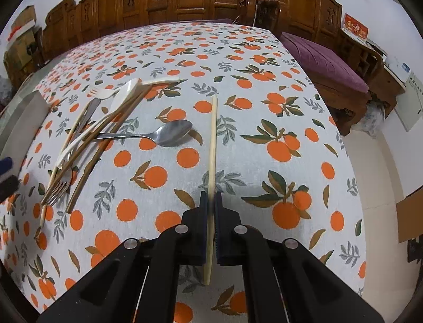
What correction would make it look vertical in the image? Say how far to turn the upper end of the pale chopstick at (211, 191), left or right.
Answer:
turn it left by 2°
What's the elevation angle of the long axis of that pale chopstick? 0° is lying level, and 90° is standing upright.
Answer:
0°
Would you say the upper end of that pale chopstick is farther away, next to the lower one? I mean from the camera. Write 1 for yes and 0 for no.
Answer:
1
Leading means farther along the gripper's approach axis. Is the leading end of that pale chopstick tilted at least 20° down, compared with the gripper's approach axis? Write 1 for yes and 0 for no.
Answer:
0
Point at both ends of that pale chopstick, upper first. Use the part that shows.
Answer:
(214, 95) and (208, 285)
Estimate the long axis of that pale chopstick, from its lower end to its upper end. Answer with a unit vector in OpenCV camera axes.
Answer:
x=0.03, y=-0.87, z=0.49
